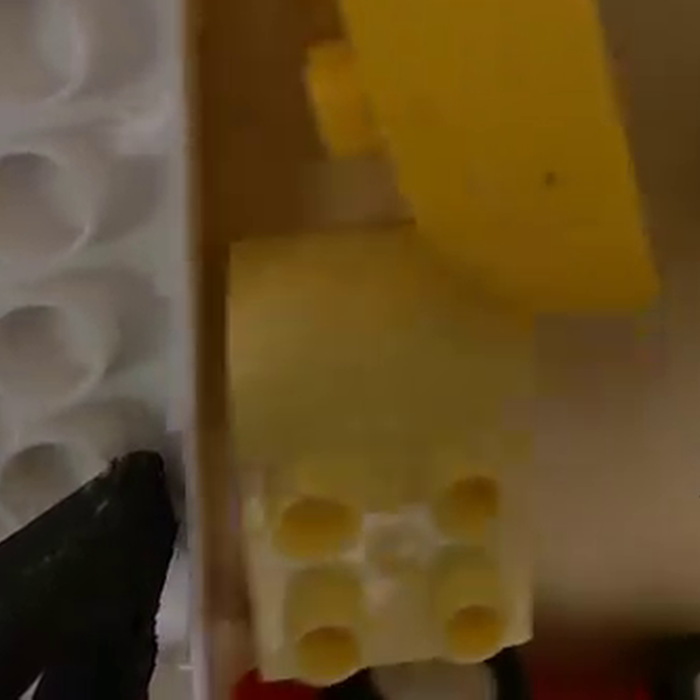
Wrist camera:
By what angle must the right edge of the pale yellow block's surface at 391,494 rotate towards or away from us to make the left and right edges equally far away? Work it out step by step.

Normal (right, down, forward): [0.01, 0.38, -0.93]
Result: turn it towards us by 4 deg

